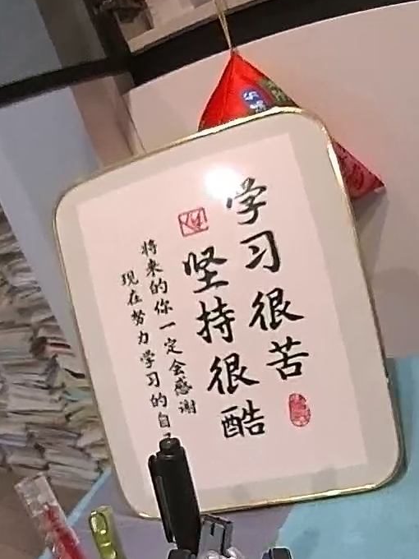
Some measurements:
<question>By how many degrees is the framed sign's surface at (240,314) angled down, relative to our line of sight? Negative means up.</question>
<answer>0</answer>
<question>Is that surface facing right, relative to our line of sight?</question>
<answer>no</answer>
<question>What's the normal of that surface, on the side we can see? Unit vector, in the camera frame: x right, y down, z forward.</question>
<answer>[-0.29, -0.06, -0.95]</answer>
